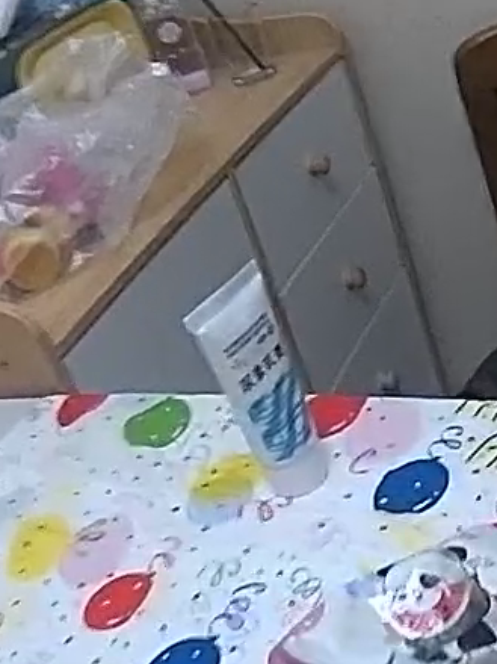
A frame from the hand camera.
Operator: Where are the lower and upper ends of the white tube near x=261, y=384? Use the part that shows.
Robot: x=307, y=491 and x=215, y=278
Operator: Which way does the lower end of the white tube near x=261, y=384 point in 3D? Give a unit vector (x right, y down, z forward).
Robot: [0.36, 0.84, 0.40]
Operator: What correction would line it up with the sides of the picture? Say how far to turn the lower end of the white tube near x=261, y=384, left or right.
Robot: Turn it 23° left
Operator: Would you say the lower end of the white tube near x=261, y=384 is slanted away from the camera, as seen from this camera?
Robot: Yes
